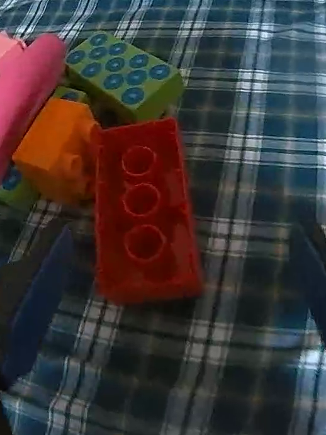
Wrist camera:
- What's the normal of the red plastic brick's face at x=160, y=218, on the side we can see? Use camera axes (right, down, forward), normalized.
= x=-0.17, y=-0.38, z=-0.91
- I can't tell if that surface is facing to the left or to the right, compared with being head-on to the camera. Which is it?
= left
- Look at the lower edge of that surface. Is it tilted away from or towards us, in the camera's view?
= towards
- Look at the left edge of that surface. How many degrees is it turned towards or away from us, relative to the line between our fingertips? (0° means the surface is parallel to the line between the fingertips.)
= away by 7°
